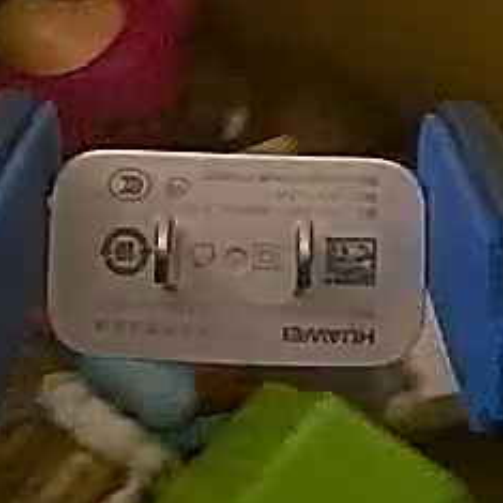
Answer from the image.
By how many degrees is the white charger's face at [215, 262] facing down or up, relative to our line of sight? 13° down
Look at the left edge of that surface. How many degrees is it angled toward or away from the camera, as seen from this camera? 1° away
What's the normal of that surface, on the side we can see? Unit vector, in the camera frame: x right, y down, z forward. [0.00, 0.22, -0.97]
